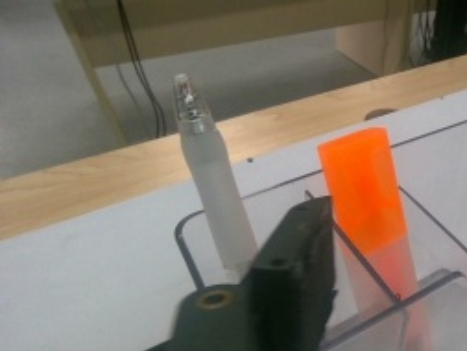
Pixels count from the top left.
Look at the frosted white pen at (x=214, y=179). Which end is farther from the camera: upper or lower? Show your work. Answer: Ends: upper (x=179, y=74); lower (x=245, y=274)
Axis, lower to upper (right, down, forward): (-0.26, -0.95, -0.14)
Result: lower
